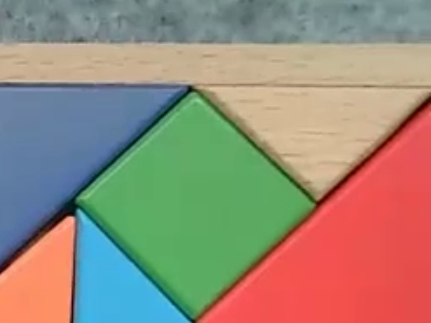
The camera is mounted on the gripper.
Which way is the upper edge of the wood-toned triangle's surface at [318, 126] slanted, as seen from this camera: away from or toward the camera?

away from the camera

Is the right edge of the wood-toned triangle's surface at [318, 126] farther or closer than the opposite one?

farther

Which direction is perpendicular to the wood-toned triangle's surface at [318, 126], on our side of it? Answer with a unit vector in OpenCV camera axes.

x=0.29, y=-0.31, z=-0.91

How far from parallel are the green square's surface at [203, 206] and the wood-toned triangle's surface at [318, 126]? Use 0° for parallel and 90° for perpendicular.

1°

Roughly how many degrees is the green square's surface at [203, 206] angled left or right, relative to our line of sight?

right by 16°

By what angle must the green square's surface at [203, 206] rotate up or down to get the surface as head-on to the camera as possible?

turn it down by 15°

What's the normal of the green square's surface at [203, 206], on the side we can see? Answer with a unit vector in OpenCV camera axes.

x=0.27, y=-0.30, z=-0.91

